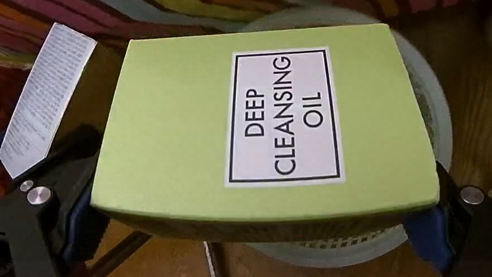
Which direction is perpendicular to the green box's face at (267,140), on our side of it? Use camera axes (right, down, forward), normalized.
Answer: x=-0.13, y=-0.42, z=-0.90
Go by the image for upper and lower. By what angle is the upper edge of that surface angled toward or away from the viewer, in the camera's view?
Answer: Away from the viewer by 24 degrees
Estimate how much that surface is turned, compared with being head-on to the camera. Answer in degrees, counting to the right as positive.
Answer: -5
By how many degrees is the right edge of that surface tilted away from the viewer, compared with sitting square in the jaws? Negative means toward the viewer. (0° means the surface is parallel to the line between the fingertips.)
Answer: -6
